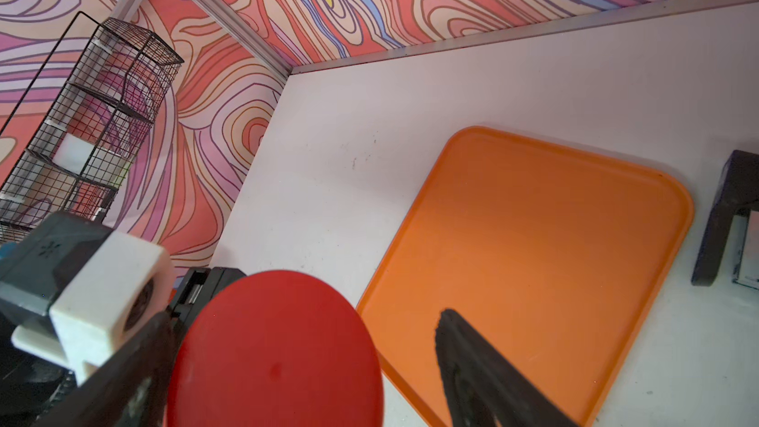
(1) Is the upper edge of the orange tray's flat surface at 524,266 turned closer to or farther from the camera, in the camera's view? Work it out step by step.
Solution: Normal (right, down, forward): [-0.48, -0.32, -0.82]
Result: farther from the camera
